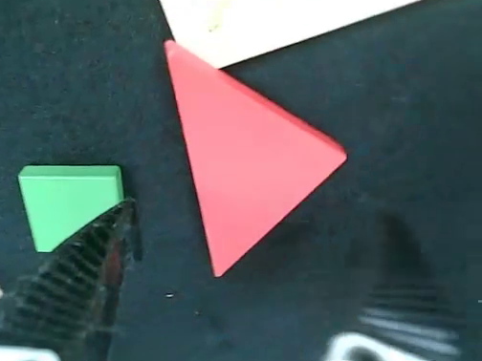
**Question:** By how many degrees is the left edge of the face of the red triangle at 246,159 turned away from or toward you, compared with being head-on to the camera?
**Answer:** toward me by 4°

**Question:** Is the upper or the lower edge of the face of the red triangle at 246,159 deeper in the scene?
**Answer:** the lower edge

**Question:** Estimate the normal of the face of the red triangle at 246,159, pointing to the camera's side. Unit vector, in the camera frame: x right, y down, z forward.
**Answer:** x=0.05, y=0.54, z=-0.84

